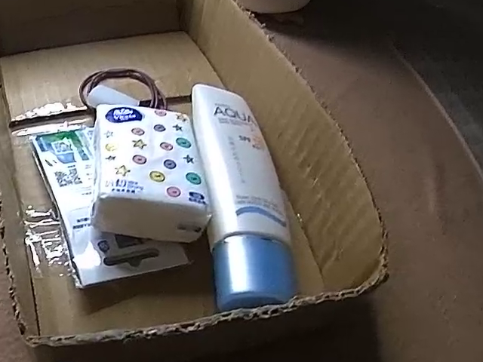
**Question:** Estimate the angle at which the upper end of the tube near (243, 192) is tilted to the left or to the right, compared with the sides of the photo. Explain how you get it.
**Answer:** Ends: upper (215, 80); lower (258, 307)
Result: left by 11°

